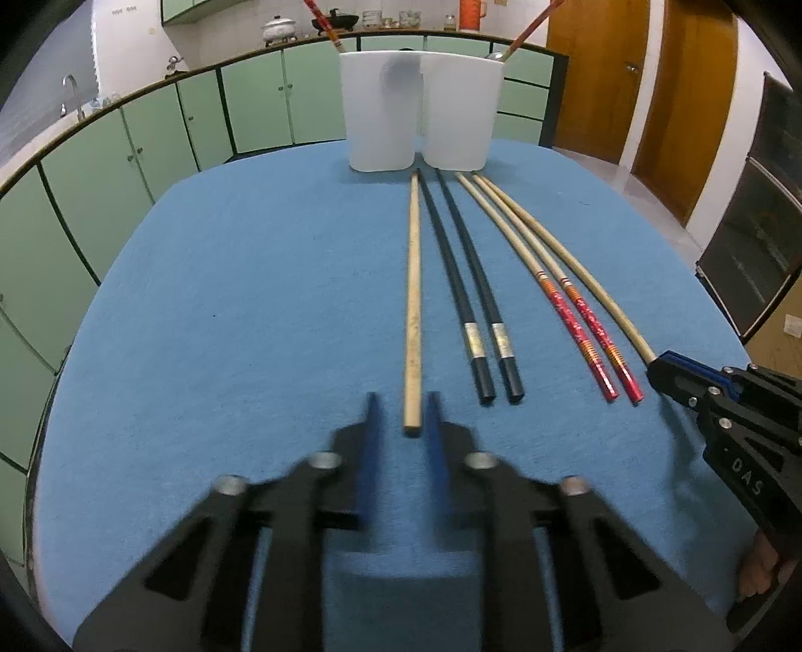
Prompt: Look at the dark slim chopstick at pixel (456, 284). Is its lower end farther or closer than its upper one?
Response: Closer.

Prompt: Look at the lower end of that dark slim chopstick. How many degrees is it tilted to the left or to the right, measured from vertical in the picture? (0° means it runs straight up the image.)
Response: 17 deg right.

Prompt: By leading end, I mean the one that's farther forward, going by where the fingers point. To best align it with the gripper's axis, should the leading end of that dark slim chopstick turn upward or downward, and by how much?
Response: Turn it 35 deg down.

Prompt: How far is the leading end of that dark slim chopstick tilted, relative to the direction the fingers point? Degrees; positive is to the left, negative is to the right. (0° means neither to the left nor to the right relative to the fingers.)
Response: 6

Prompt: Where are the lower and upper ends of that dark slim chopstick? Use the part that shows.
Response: (489, 403) and (417, 169)

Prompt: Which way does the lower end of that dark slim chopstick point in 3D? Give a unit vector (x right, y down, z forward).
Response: (0.08, 0.77, -0.64)

